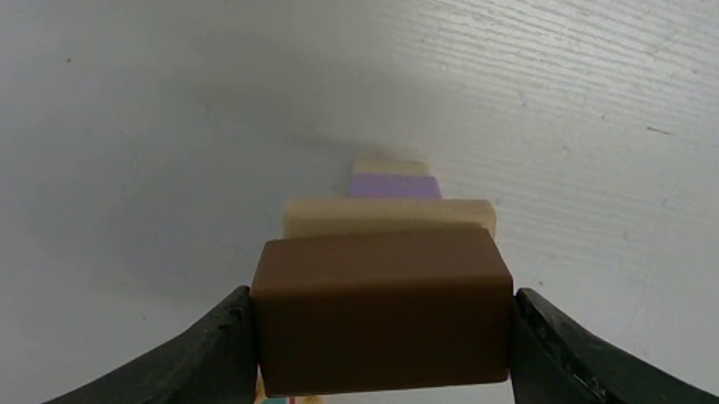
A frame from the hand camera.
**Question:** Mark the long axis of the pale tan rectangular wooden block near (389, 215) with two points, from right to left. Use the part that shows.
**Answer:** (495, 212) and (283, 219)

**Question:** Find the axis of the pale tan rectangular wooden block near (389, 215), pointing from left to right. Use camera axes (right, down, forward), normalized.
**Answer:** (1.00, -0.03, 0.01)

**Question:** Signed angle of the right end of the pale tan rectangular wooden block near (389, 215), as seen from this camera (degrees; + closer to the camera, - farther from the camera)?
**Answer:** -3

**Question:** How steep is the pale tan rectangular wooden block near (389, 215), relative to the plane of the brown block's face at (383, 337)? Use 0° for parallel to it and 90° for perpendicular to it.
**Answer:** 3 degrees.

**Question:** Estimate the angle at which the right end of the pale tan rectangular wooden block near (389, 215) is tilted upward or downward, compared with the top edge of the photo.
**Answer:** Up by 2 degrees.

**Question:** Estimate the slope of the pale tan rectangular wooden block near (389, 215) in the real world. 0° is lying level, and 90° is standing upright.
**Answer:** 3 degrees.

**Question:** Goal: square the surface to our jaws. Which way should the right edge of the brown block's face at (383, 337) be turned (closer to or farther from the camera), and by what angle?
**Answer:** Turn it closer to the camera by 1 degree.

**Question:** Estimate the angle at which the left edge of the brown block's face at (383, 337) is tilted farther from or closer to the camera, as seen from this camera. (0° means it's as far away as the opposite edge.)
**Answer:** 0 degrees.

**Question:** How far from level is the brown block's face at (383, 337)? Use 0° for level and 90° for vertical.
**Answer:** 2 degrees.

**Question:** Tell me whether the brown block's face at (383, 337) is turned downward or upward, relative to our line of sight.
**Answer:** Down.

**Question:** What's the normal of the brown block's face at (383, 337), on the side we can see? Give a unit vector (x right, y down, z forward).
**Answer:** (-0.04, 0.34, -0.94)

